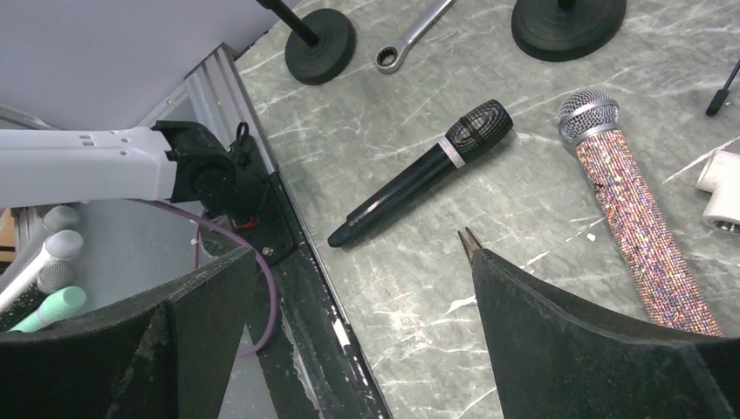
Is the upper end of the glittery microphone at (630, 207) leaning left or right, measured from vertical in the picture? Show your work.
Ends: upper (576, 92); lower (692, 339)
Result: left
